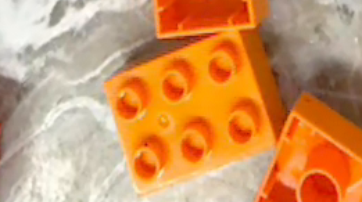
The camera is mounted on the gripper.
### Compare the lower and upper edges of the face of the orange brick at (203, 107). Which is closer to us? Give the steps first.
Normal (right, down, forward): [-0.31, 0.25, -0.92]
Result: the upper edge

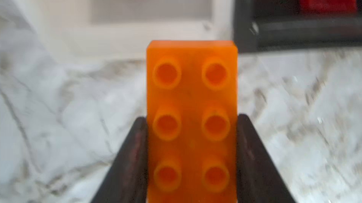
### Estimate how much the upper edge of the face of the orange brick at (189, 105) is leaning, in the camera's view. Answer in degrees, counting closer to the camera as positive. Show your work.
Normal (right, down, forward): [-0.06, 0.30, -0.95]
Result: 18

